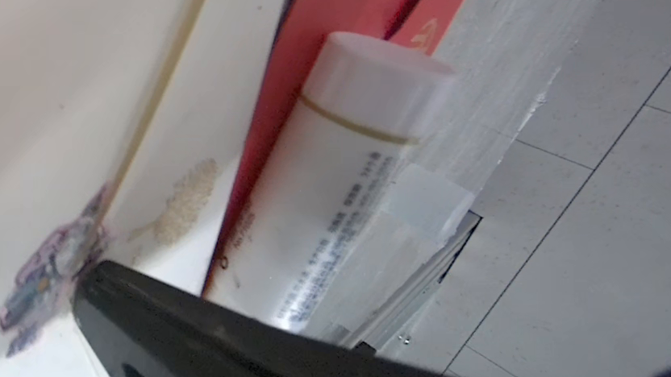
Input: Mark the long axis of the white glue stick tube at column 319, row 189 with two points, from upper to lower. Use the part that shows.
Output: column 399, row 45 and column 244, row 323
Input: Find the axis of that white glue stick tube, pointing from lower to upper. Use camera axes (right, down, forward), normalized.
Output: (0.42, -0.81, -0.42)
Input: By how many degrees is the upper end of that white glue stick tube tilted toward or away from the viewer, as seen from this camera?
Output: Toward the viewer by 27°
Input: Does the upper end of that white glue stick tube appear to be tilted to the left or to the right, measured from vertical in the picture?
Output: To the right
